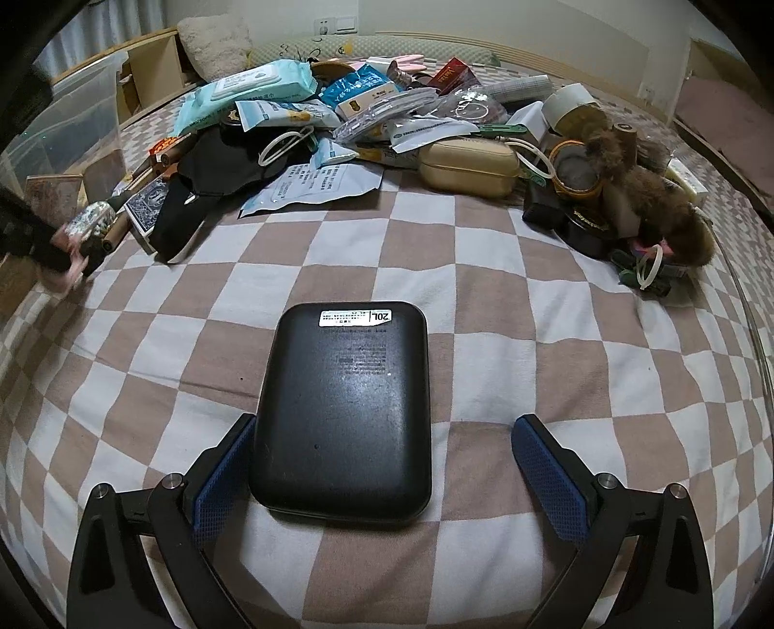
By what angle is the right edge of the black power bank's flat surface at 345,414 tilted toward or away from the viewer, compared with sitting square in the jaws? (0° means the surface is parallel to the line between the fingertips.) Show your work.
Normal (right, down, forward): (-0.04, -0.59, -0.81)
Line between the fingertips: (1.00, 0.00, -0.01)
Result: 2° toward

